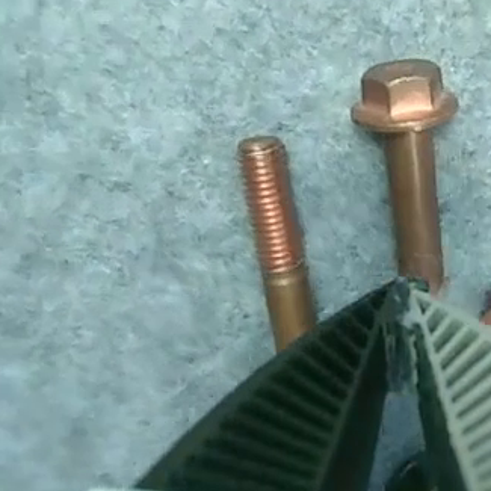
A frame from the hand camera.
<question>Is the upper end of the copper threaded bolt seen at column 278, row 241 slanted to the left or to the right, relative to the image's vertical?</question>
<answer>Left</answer>
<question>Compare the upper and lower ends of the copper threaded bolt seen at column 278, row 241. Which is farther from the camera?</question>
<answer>Lower</answer>
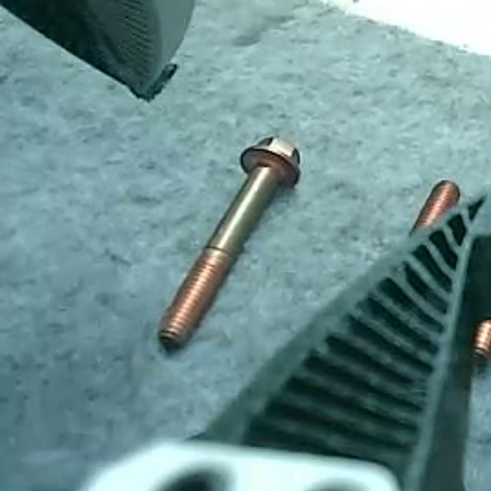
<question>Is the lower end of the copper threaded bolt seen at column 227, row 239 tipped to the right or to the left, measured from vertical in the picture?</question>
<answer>Left</answer>
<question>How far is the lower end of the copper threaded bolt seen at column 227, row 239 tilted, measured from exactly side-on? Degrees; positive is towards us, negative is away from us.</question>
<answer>29</answer>
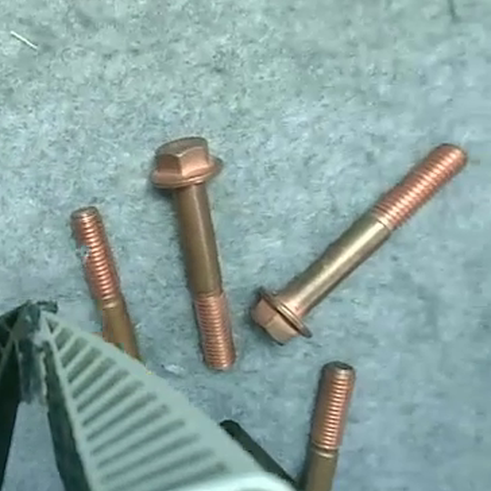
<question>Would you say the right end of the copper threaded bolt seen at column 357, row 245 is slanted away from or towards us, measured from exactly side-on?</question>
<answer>Away</answer>
